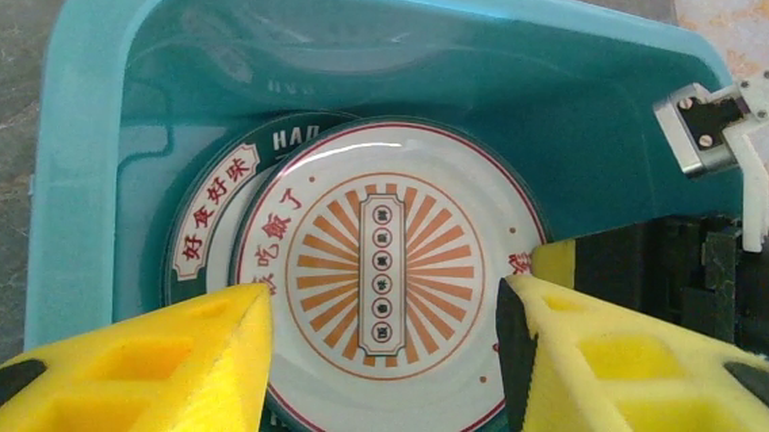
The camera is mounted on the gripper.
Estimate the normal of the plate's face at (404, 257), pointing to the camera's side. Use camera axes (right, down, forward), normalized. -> [0.15, -0.04, -0.99]
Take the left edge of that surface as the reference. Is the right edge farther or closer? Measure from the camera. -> Farther.
